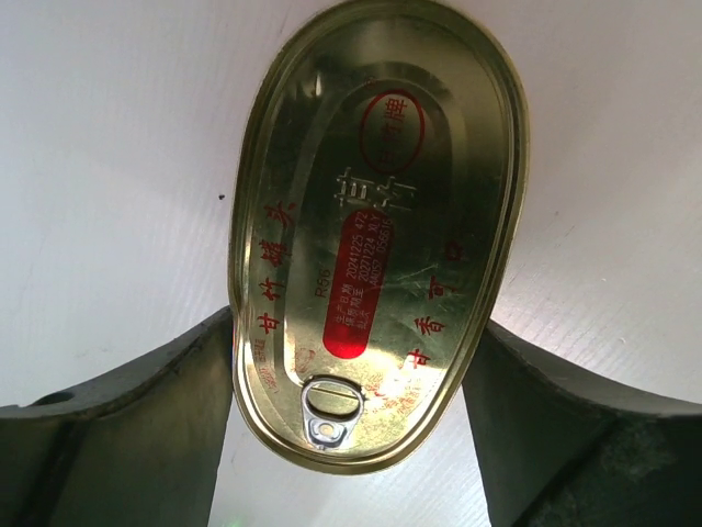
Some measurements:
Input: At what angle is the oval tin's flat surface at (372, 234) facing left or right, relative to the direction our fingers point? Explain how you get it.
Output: Normal (right, down, forward): [-0.11, 0.31, -0.94]
Fingers: [0.00, -0.77, 0.64]
Result: left by 7°
